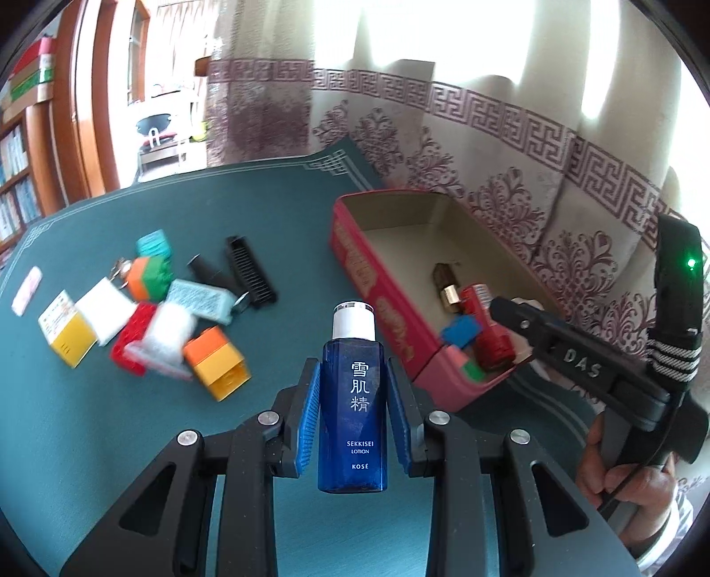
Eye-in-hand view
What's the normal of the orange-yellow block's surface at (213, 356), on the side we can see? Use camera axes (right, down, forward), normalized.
x=0.19, y=-0.68, z=-0.71
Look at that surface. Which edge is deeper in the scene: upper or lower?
Upper.
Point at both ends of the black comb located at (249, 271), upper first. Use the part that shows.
(231, 235) and (268, 306)
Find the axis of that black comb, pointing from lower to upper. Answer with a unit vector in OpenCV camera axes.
x=-0.57, y=-0.66, z=0.48
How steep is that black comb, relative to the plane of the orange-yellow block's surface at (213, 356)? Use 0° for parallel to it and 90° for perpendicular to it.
1°.
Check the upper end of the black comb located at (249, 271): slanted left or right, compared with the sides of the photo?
Left.
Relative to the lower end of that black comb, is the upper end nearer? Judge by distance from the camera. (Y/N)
N
